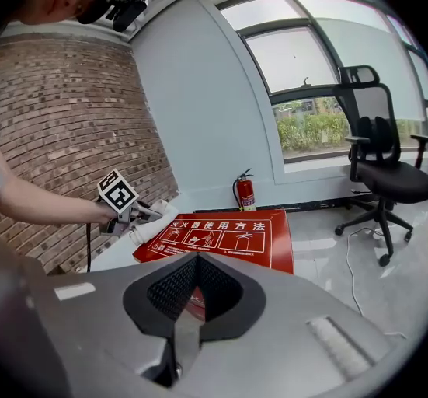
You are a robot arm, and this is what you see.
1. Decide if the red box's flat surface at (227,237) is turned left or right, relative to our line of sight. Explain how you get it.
Normal (right, down, forward): [-0.30, -0.83, -0.46]
Result: Left.
